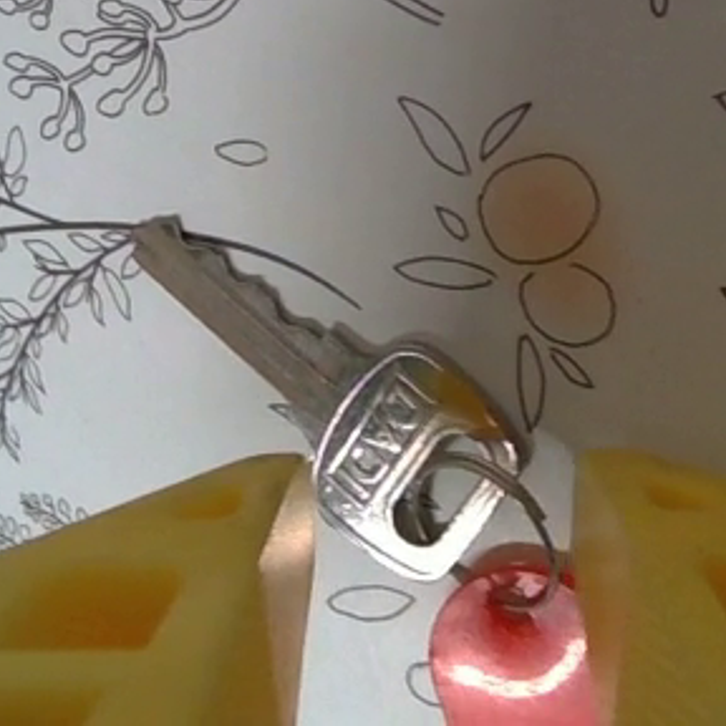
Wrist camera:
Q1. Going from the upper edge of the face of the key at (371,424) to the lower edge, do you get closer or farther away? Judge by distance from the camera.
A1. Farther away

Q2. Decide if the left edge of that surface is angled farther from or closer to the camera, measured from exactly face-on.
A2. Farther

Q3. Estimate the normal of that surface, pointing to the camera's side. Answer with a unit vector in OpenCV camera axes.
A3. x=-0.49, y=0.32, z=-0.81

